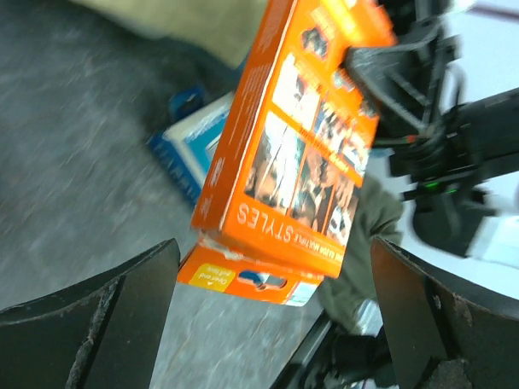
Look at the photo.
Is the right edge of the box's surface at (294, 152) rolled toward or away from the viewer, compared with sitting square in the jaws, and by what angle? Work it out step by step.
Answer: Normal (right, down, forward): x=0.69, y=0.01, z=-0.72
Line between the fingertips: x=1.00, y=-0.01, z=-0.06
Result: away from the viewer by 47 degrees
